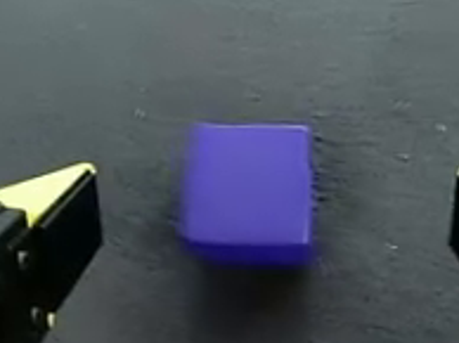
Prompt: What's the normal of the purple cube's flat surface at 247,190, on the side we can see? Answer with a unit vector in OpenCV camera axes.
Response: (-0.17, -0.29, -0.94)

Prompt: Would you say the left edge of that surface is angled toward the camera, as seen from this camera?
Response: no

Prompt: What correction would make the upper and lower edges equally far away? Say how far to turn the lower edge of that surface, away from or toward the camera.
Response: turn it 15° away from the camera

